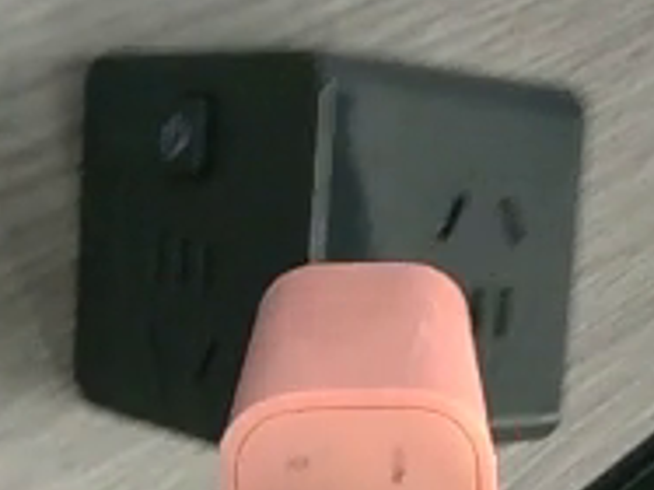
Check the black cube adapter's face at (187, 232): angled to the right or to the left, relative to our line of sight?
left
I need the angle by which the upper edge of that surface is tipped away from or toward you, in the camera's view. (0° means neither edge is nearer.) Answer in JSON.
{"direction": "away", "degrees": 3}
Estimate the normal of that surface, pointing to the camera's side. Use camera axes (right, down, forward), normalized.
(-0.73, -0.03, -0.68)
